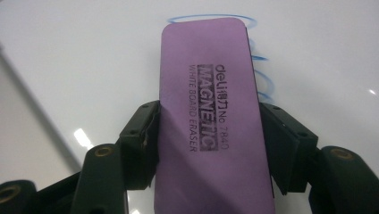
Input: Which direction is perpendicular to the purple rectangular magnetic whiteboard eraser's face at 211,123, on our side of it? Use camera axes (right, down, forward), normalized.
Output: [-0.10, -0.34, -0.93]
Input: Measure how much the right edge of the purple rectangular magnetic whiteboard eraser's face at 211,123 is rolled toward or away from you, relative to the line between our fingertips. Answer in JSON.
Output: {"direction": "toward", "degrees": 6}
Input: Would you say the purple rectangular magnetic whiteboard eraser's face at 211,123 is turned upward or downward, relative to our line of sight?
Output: Up
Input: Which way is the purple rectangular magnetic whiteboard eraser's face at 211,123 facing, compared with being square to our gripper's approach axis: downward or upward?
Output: Up
